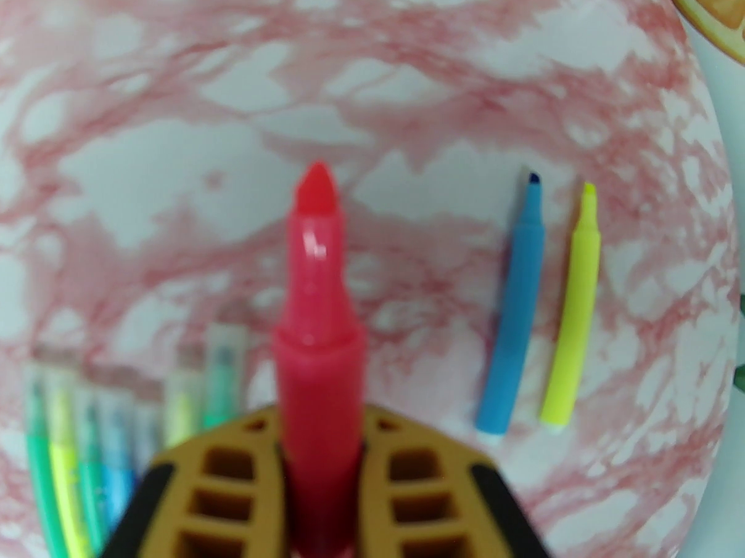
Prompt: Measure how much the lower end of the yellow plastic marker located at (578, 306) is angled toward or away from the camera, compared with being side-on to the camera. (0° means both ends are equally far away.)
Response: 7° toward

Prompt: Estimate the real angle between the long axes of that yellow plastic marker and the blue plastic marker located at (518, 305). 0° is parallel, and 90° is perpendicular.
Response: 2°

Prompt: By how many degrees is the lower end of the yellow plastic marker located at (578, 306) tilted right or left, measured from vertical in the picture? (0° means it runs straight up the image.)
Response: 8° left

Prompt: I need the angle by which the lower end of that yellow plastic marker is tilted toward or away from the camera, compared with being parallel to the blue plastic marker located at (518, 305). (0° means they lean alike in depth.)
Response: 1° toward

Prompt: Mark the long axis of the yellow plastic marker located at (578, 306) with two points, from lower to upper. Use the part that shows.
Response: (554, 426) and (587, 183)

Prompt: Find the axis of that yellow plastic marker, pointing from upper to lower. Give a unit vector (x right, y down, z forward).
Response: [-0.19, 0.98, -0.10]

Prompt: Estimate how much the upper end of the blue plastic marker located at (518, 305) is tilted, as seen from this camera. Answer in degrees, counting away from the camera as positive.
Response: 5

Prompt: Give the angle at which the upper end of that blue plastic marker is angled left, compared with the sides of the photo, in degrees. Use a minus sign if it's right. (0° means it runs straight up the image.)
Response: -10

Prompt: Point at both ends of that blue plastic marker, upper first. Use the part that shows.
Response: (534, 172) and (488, 433)

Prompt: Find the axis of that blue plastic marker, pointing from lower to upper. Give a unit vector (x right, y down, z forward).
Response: [0.20, -0.98, 0.08]

